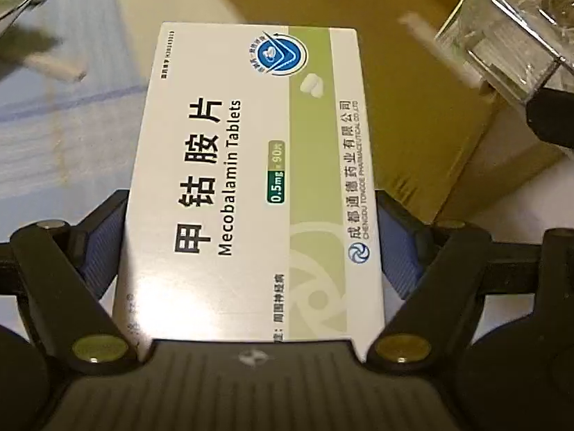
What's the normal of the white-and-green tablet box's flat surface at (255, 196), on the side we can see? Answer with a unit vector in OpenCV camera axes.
(0.07, -0.39, -0.92)
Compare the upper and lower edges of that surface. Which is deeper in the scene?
the upper edge
